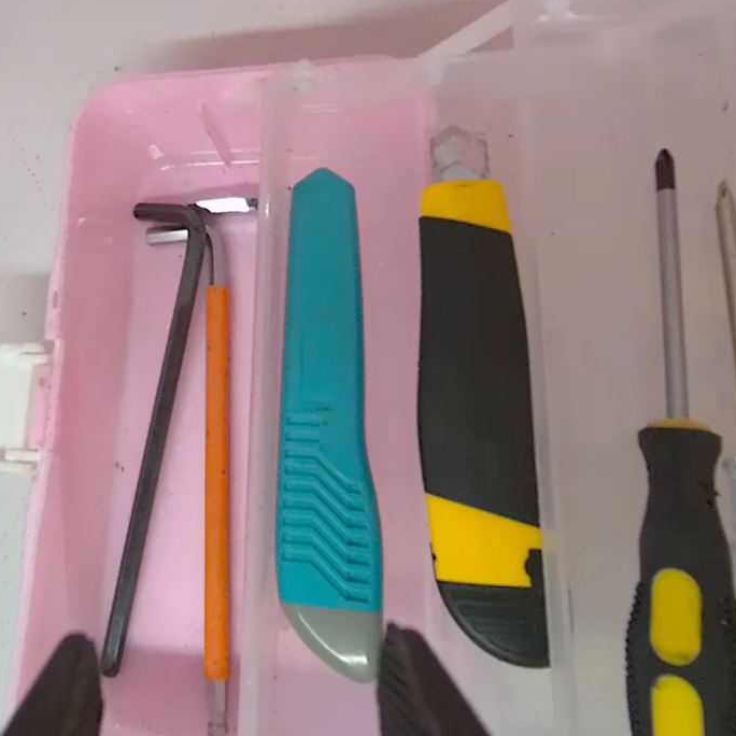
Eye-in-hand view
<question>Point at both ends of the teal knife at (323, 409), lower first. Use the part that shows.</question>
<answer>(327, 681) and (320, 169)</answer>
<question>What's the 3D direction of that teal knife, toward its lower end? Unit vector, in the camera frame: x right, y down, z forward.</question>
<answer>[0.02, 0.98, -0.20]</answer>
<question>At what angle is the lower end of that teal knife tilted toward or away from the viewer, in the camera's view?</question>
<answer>Toward the viewer by 9°.</answer>
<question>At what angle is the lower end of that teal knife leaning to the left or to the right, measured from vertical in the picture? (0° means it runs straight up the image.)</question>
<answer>To the right by 1°.</answer>
